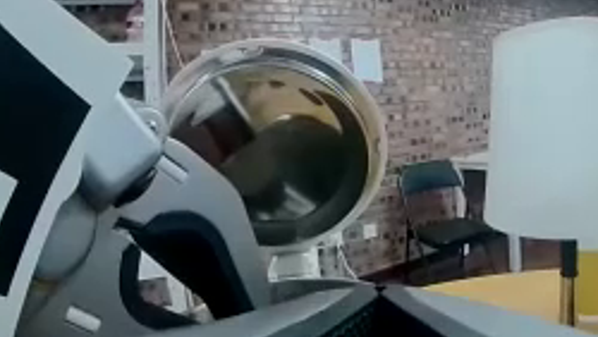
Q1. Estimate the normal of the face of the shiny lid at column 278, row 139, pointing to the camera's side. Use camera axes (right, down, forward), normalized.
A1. (-0.02, 0.40, -0.92)

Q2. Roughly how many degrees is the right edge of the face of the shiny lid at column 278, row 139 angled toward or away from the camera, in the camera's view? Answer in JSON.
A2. {"direction": "toward", "degrees": 5}

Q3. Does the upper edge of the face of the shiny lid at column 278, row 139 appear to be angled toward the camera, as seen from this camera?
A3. Yes.

